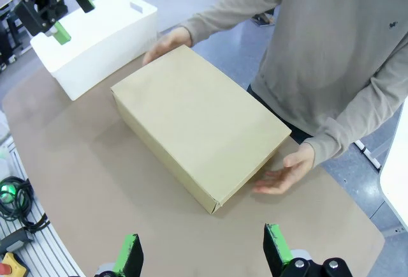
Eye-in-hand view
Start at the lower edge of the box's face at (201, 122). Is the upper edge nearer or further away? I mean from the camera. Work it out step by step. Normal (right, down, forward): [0.05, -0.46, -0.89]
Result: Further away.
